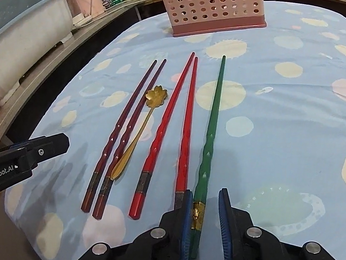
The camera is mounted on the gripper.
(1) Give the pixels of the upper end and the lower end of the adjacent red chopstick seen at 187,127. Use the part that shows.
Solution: 196,57 and 180,198
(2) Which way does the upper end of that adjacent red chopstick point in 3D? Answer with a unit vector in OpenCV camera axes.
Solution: x=0.13, y=-0.75, z=0.65
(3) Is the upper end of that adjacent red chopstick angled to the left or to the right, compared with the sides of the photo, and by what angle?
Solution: 7 deg to the right.
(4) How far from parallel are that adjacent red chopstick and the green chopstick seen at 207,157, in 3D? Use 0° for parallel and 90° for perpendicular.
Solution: 7 deg.
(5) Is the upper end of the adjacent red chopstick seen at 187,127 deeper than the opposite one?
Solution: Yes.
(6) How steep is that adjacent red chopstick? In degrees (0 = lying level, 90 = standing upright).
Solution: 1 deg.
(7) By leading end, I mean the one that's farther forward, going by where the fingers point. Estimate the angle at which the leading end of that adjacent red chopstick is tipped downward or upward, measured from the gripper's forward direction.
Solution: 39 deg upward.
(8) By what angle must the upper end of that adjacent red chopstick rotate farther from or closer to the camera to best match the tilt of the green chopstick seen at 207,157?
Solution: Turn it 2 deg closer to the camera.
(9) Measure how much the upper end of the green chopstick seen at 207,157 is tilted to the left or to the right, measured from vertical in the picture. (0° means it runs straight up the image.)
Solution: 9 deg to the right.
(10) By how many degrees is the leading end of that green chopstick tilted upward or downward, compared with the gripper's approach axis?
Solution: 40 deg upward.
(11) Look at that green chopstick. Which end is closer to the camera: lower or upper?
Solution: The lower end.
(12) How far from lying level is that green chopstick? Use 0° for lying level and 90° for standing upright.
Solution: 1 deg.
